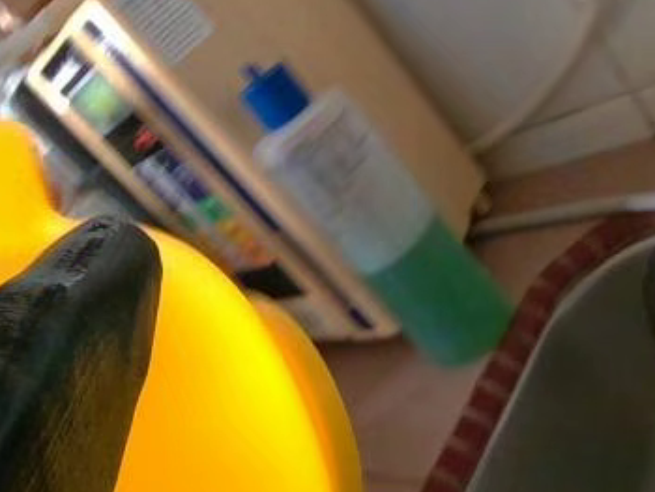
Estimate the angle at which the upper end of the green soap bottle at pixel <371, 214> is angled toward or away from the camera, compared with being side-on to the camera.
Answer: Toward the camera by 18 degrees
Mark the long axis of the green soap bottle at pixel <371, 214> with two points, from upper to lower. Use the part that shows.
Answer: <254, 80> and <489, 351>
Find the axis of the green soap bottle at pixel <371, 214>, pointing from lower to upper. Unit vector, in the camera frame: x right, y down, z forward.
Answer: x=-0.64, y=-0.71, z=-0.29
